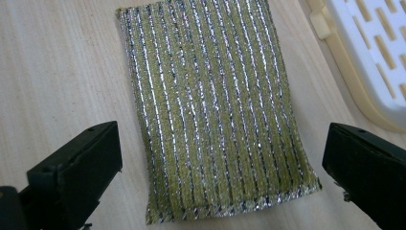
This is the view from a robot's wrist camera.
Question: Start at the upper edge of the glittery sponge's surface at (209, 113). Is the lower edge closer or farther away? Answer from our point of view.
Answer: closer

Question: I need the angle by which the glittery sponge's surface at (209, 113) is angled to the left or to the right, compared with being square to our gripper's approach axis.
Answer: right by 1°

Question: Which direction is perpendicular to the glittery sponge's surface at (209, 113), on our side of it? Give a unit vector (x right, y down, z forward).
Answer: (0.03, -0.18, -0.98)

